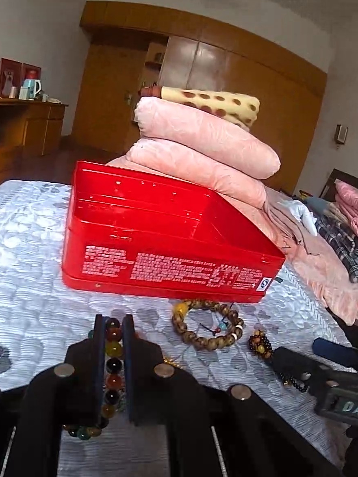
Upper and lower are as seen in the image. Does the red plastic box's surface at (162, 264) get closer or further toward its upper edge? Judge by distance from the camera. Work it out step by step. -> Normal (right, down, forward): x=0.31, y=0.49, z=-0.81
Result: Closer.
